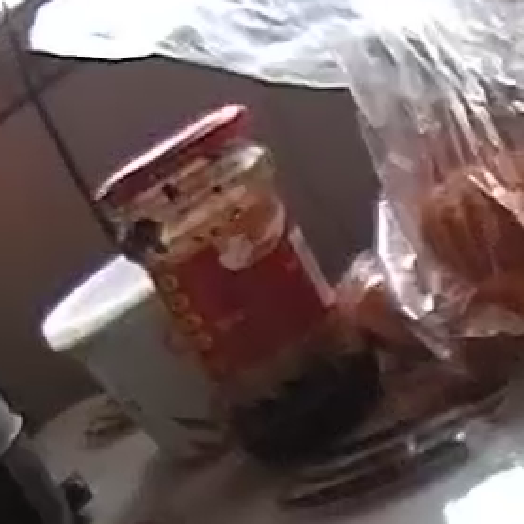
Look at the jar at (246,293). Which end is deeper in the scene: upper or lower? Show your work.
Ends: lower (333,445); upper (163,140)
Axis, upper to lower (right, down, forward): x=0.49, y=0.85, z=0.21
Result: the lower end
